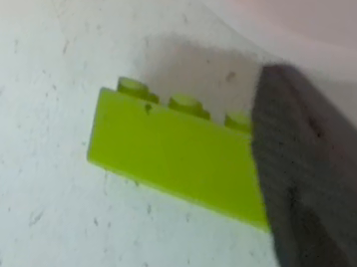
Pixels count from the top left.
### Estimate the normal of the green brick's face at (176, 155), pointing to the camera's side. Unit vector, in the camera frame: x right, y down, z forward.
x=-0.18, y=-0.10, z=-0.98

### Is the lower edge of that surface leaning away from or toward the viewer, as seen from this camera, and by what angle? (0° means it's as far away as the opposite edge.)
4° toward the viewer

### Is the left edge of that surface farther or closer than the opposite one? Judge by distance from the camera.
Farther

